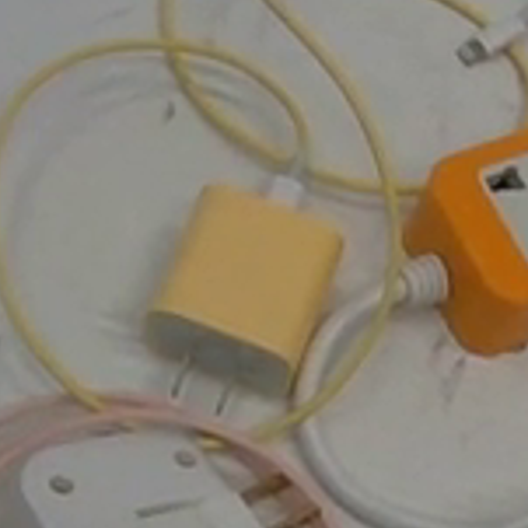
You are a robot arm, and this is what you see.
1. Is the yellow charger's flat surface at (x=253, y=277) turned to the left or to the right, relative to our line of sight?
right
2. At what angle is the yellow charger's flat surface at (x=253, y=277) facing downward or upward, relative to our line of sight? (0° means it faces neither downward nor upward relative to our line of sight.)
up by 30 degrees
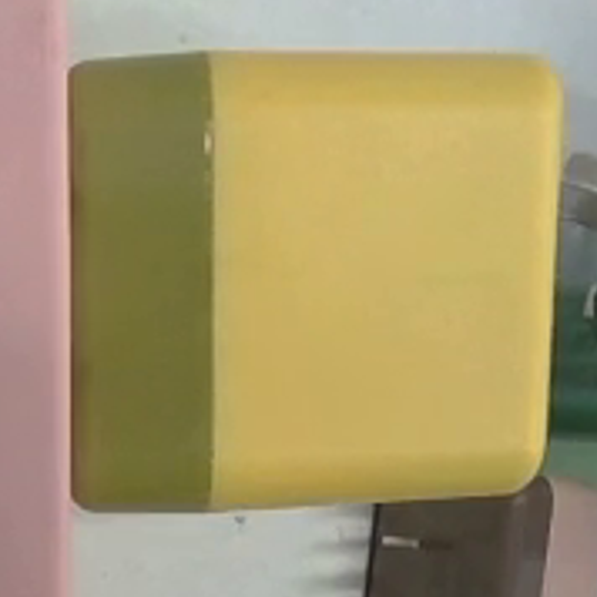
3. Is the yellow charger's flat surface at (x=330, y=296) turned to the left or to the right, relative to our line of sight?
right
